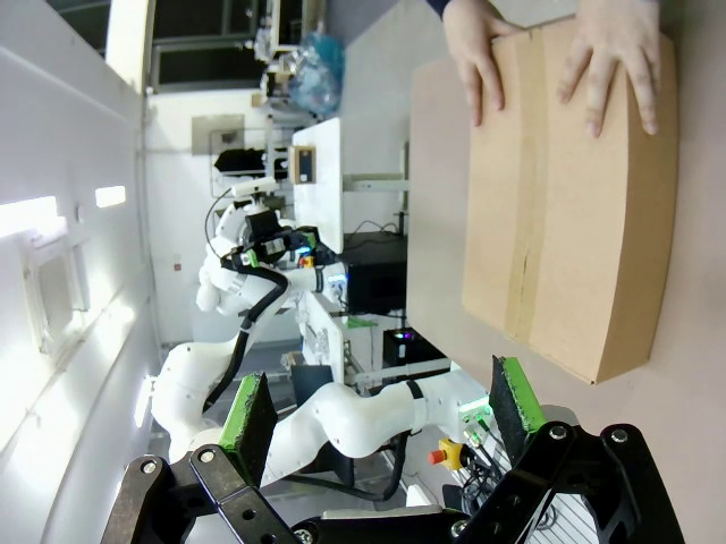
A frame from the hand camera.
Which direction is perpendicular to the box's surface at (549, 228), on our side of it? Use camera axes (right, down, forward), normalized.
x=-0.95, y=0.07, z=-0.31
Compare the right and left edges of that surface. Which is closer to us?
The right edge.
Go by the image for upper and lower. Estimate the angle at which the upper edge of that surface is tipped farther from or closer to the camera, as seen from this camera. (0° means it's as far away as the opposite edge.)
Closer to the camera by 1°.
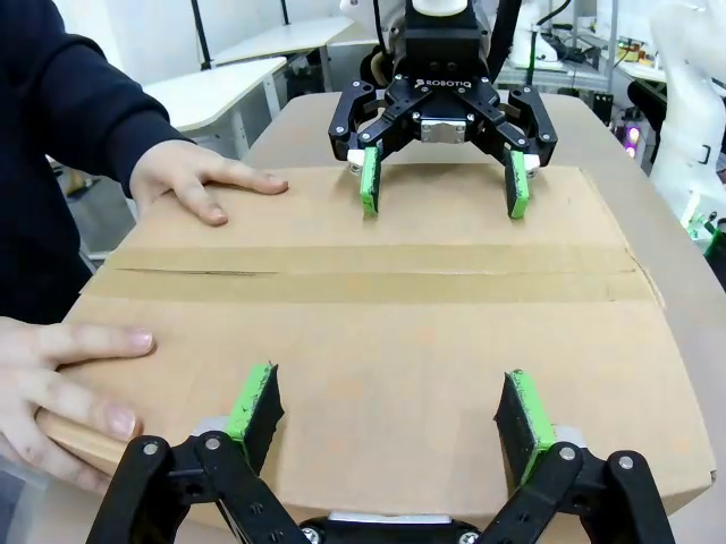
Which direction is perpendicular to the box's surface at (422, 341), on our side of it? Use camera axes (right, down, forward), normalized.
x=-0.12, y=-0.77, z=-0.63
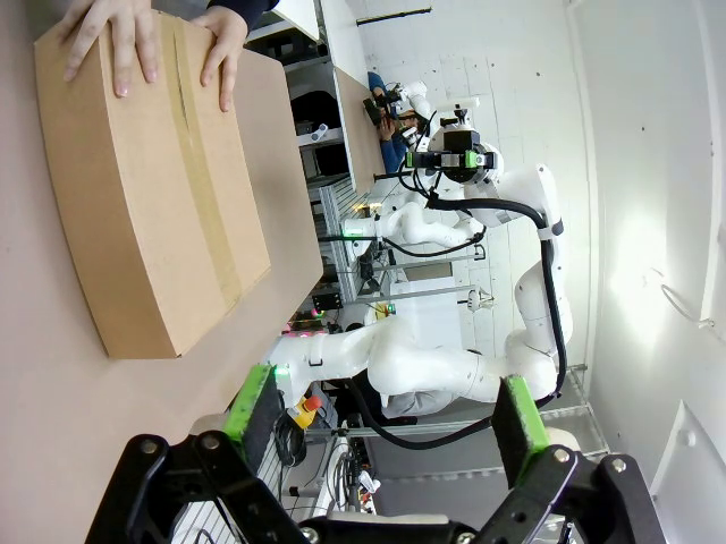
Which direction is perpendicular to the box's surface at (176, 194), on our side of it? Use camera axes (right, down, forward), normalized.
x=0.97, y=-0.12, z=-0.23
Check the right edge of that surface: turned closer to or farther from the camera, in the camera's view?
Farther from the camera.
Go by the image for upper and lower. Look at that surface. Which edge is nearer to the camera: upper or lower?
The lower edge.
